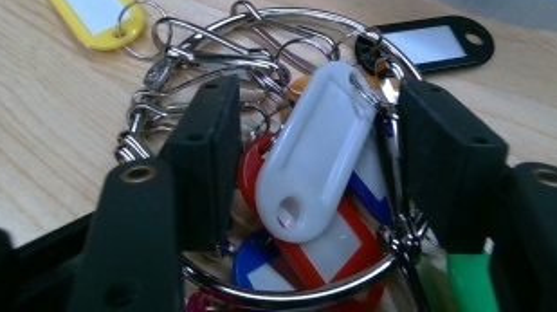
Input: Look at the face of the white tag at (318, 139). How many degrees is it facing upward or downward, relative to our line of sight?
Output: Up by 19°.
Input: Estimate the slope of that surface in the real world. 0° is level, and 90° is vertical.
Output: 4°.
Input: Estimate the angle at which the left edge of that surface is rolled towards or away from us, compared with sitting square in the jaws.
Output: Towards by 6°.
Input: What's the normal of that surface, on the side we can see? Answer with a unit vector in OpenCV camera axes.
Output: (0.09, -0.28, -0.96)
